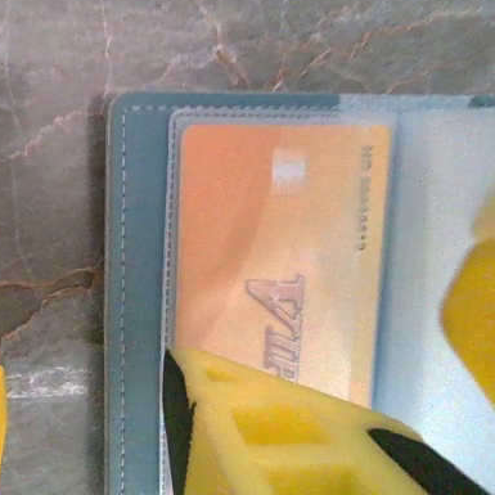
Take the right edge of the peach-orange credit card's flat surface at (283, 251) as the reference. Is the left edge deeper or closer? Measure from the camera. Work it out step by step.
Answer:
Normal (right, down, forward): [0.47, 0.22, -0.85]
Result: Closer
